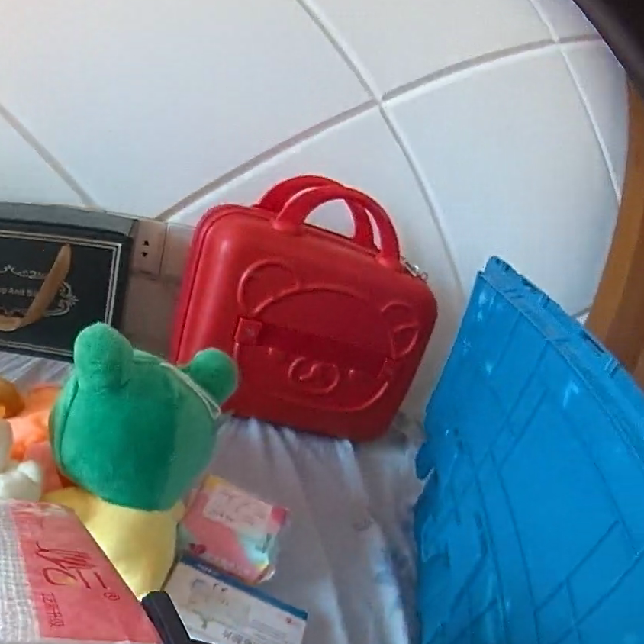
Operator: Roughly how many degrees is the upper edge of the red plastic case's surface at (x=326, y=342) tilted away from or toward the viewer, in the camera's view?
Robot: 27 degrees toward the viewer
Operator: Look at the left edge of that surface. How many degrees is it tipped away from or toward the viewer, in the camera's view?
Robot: 20 degrees toward the viewer
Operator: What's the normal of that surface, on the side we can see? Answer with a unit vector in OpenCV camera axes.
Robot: (0.31, 0.39, -0.87)
